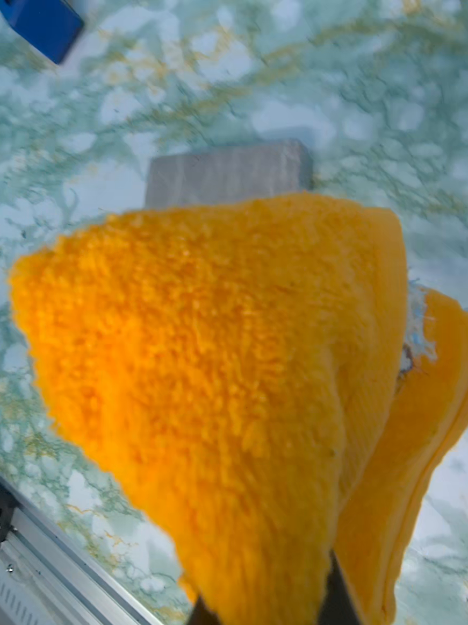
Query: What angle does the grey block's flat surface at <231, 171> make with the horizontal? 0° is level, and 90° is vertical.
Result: 3°
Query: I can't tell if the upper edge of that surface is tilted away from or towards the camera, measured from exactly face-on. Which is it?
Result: away from the camera
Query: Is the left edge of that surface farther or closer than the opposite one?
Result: farther
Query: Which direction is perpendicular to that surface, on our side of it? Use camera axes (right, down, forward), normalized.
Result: (-0.41, -0.13, -0.90)
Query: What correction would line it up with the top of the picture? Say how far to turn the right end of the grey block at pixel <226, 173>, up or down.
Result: turn it 8° down
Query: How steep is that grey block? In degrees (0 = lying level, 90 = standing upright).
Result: 2°
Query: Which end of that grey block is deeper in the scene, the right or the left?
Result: the left end
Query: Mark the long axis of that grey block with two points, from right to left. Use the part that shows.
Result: <310, 160> and <140, 185>
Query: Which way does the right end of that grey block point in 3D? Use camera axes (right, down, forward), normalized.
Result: (0.91, 0.01, -0.42)
